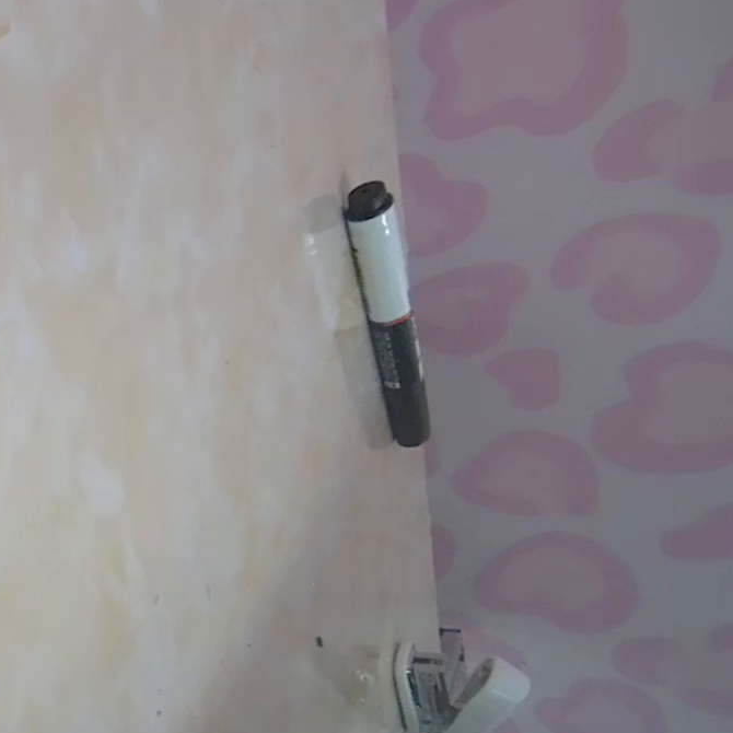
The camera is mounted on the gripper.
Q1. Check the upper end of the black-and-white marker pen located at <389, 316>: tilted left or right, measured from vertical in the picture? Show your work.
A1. Ends: upper <366, 182>; lower <412, 447>
Result: left

